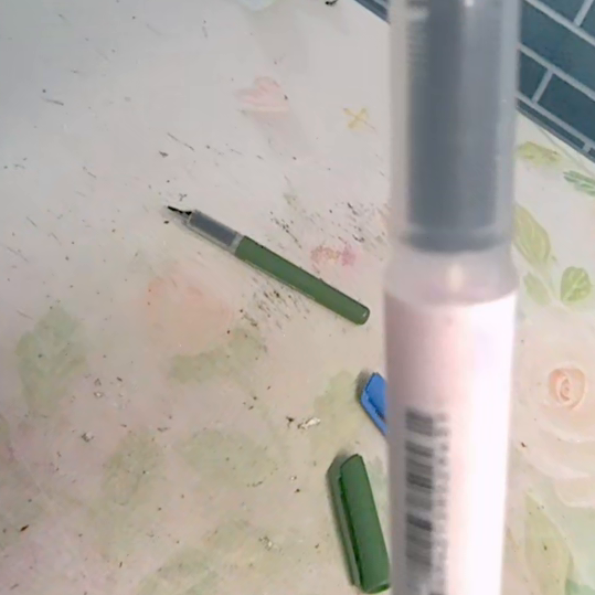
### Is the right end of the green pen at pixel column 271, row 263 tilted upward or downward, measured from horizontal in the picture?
Down.

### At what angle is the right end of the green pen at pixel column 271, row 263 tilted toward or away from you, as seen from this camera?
Toward by 10°.

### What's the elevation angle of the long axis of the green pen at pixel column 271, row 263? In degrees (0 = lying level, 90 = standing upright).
1°.

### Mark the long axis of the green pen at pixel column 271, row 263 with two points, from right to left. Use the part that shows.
column 367, row 319 and column 169, row 205

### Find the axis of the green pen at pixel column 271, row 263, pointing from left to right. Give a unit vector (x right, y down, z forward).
(0.87, 0.48, -0.13)

